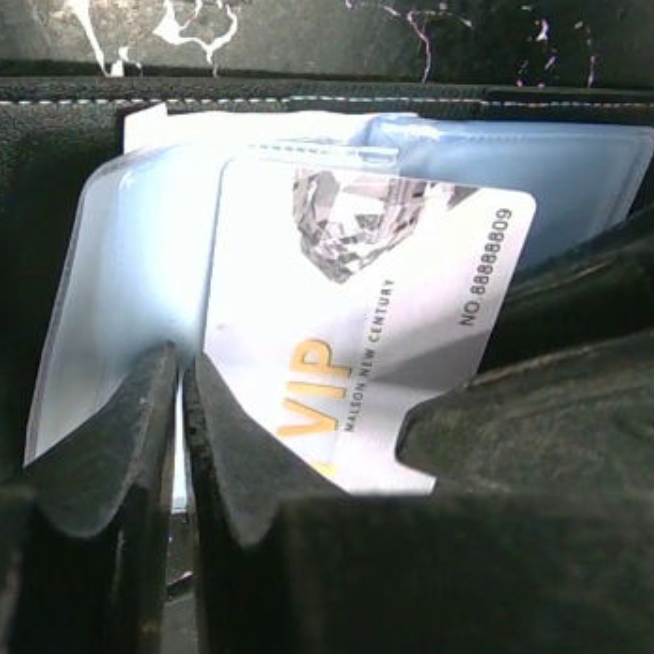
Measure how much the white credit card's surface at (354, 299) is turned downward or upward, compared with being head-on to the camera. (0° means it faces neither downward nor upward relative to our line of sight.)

31 degrees downward

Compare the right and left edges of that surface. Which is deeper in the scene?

The right edge

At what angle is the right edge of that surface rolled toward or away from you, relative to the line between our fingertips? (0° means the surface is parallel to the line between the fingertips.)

0 degrees

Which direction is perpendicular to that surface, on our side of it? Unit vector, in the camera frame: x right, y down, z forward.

(0.15, 0.54, -0.83)

